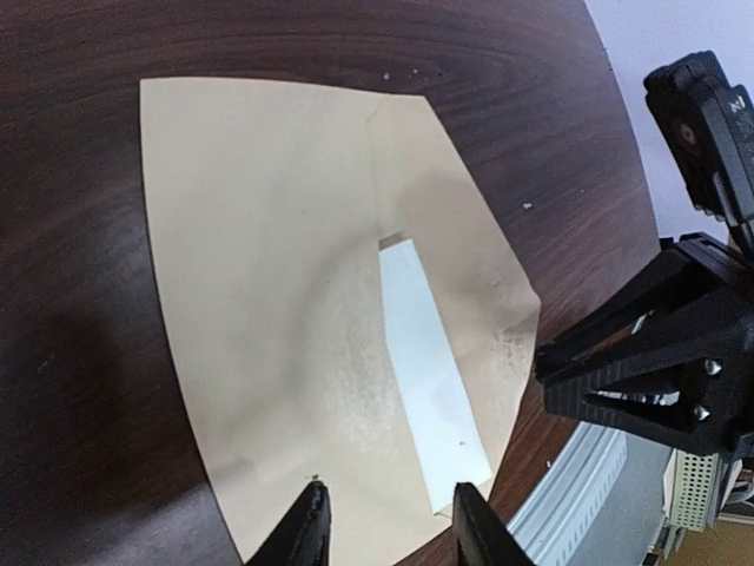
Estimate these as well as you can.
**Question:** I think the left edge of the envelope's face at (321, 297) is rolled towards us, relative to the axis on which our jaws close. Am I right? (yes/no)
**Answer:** yes

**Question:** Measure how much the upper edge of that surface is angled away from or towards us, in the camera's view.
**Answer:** away from us by 2 deg

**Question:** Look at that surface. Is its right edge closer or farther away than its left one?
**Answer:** farther away

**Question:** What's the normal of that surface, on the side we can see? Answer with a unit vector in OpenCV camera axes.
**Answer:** x=0.60, y=-0.06, z=-0.80

